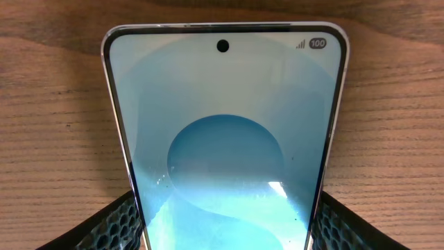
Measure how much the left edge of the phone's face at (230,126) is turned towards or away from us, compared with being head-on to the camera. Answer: 1° away
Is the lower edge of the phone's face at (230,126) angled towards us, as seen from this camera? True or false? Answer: False
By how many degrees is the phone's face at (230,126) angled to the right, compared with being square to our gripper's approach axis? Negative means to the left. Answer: -2
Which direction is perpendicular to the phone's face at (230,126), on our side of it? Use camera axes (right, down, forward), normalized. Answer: (-0.05, 0.40, -0.92)
